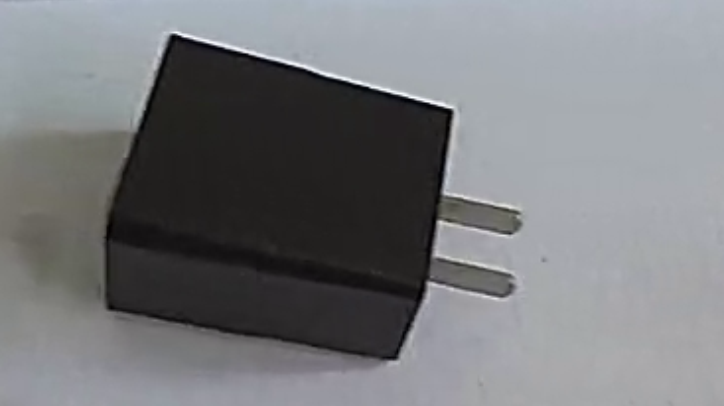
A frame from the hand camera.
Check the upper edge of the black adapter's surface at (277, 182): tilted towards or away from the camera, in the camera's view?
Away.

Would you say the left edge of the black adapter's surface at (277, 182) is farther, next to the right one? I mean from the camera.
No.

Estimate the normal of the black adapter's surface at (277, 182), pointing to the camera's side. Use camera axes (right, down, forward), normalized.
[0.19, -0.52, -0.83]

